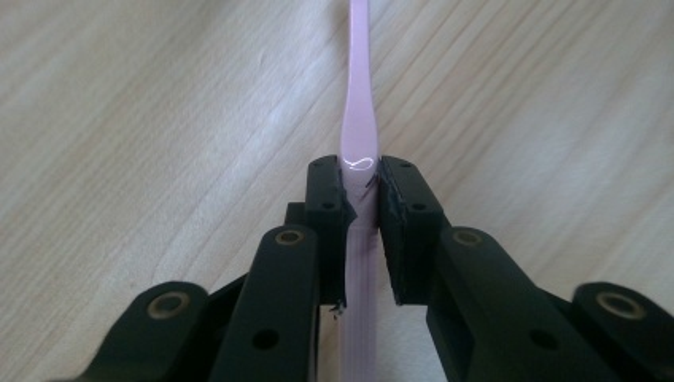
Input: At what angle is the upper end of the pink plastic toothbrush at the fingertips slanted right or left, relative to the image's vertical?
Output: 1° left.
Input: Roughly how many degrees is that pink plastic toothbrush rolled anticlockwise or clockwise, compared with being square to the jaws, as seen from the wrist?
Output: 0°.
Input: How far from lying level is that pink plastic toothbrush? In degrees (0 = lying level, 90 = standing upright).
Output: 10°.
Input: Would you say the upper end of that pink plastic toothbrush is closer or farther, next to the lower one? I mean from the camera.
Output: Farther.
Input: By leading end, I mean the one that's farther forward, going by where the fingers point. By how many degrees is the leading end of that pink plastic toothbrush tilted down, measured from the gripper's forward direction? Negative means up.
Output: -65
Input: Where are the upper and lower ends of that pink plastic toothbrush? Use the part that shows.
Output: (358, 0) and (364, 381)
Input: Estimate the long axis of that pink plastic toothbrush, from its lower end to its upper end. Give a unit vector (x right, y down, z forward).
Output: (0.00, -0.99, 0.14)
